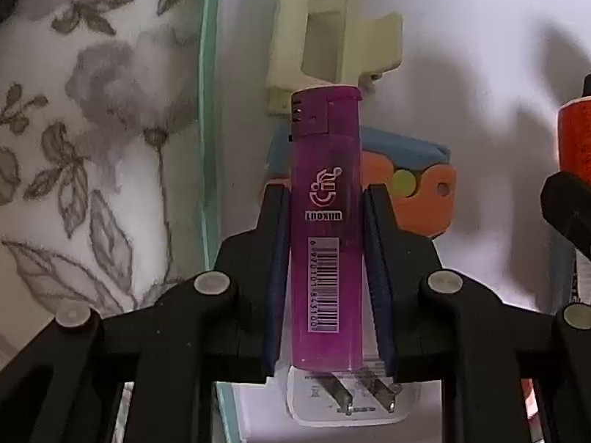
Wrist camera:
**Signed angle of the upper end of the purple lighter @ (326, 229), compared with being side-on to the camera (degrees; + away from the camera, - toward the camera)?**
0

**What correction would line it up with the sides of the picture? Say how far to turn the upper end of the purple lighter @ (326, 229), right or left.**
0°

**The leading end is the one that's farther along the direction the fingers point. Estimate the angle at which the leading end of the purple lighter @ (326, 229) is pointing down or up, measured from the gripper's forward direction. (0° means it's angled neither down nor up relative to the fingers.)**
Up by 56°

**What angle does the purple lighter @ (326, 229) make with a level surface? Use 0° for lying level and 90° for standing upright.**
0°

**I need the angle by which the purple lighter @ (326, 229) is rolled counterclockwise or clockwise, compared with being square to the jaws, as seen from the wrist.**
0°

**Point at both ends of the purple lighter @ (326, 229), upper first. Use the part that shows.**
(327, 86) and (325, 372)

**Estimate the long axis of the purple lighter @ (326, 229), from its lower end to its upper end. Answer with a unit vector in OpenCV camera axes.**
[0.02, -1.00, 0.02]

